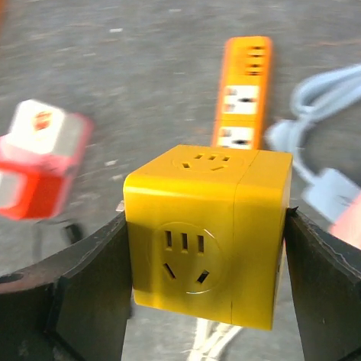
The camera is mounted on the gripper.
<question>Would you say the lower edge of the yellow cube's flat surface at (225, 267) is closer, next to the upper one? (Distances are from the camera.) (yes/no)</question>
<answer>no</answer>
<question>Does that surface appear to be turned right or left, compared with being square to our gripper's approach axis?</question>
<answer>left</answer>
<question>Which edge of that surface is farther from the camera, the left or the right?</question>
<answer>left</answer>
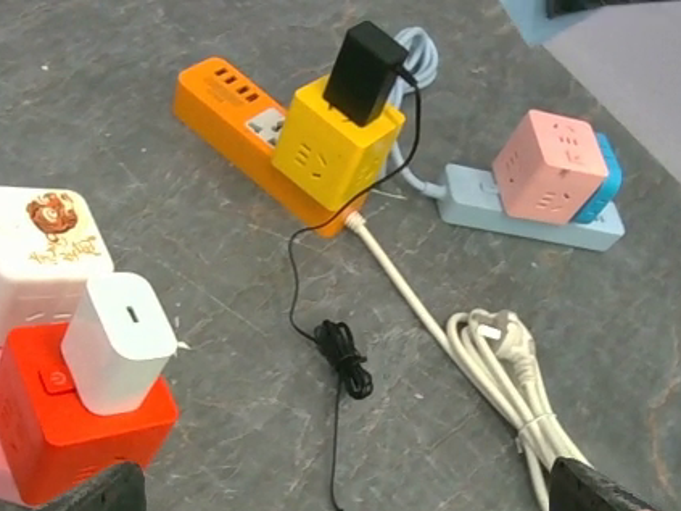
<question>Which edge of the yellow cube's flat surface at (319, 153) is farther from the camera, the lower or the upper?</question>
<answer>lower</answer>
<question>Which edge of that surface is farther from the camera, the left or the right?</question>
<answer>left</answer>
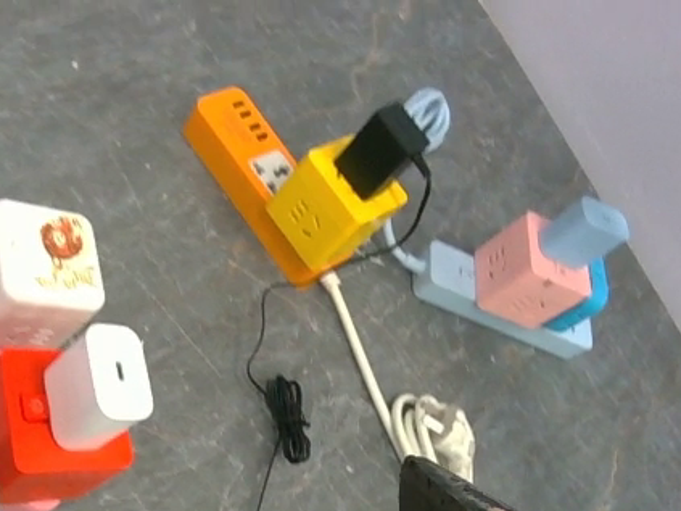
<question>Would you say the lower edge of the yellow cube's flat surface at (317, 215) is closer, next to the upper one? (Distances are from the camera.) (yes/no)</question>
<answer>no</answer>
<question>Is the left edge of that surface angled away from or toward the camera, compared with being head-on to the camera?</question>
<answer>away</answer>
